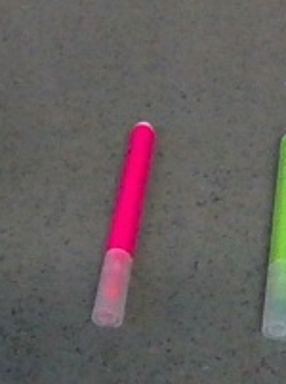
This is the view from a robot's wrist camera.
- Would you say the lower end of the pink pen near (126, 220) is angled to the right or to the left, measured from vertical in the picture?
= To the left
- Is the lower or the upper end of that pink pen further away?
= The upper end
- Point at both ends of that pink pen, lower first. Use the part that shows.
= (106, 327) and (144, 122)
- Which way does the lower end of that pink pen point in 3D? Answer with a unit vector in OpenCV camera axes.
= (-0.14, 0.77, -0.62)
